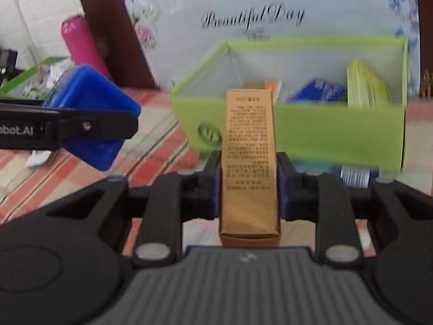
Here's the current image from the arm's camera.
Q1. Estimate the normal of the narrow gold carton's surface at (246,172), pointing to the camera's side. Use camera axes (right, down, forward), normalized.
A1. (-0.16, -0.52, -0.84)

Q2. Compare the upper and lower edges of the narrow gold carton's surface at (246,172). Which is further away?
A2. Upper

